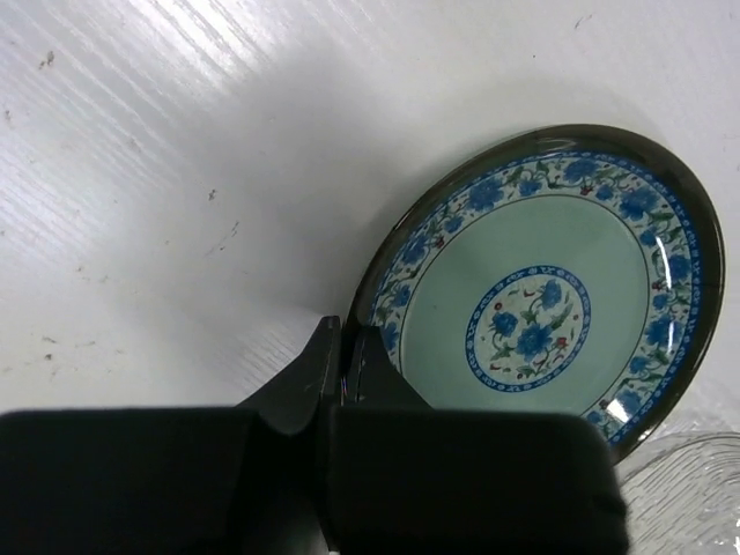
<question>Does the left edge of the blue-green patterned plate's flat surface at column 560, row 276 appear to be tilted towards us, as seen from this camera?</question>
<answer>Yep.</answer>
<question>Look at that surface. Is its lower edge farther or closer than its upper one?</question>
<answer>Farther.</answer>
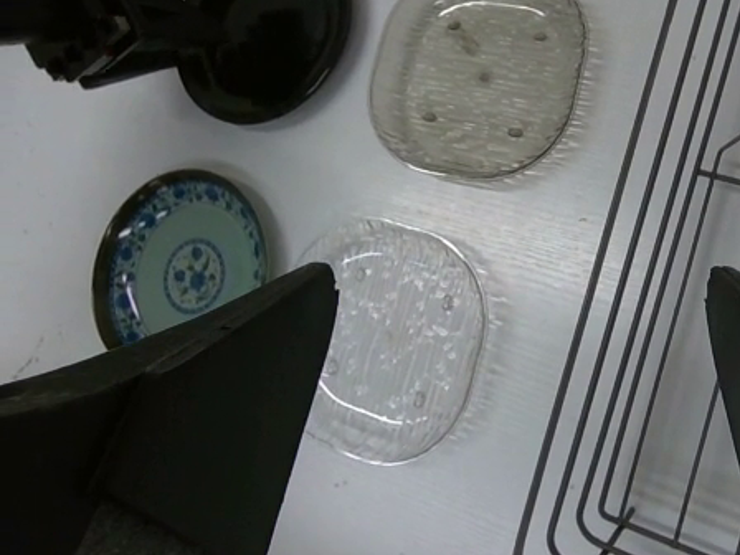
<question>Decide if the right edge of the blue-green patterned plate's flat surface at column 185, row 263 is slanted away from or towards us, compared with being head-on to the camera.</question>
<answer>Towards us.</answer>
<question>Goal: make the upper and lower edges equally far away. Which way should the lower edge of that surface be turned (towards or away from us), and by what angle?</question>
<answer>Turn it away from us by 7°.</answer>
